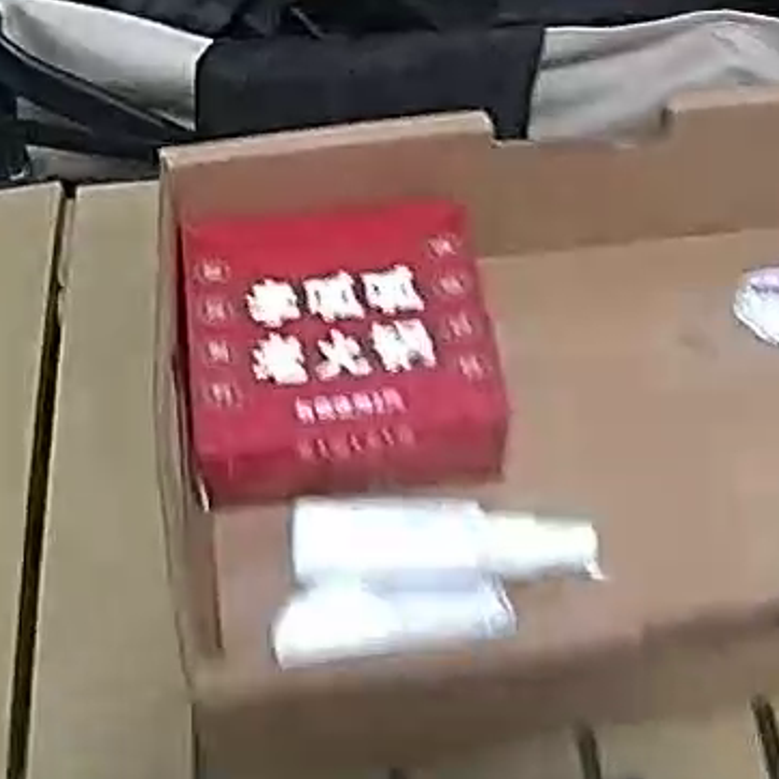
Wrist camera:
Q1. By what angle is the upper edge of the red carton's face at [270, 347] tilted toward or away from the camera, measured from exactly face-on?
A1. 40 degrees away from the camera

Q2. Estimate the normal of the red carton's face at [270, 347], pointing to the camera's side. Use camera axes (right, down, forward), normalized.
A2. (0.01, -0.62, -0.79)

